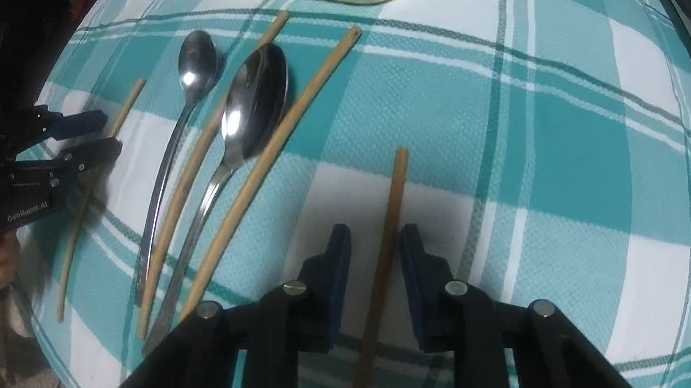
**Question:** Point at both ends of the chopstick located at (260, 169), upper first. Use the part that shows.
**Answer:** (358, 27) and (183, 320)

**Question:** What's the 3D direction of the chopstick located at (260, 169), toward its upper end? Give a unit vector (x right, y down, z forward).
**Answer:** [0.48, -0.87, 0.12]

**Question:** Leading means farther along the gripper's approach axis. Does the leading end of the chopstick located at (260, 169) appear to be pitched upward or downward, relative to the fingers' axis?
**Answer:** Up

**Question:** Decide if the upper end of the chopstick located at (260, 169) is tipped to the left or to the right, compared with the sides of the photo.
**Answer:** Right

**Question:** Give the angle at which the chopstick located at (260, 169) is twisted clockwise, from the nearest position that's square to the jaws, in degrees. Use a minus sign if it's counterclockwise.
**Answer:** 32

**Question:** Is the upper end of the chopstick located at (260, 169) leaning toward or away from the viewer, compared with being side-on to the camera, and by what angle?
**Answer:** Away by 3°

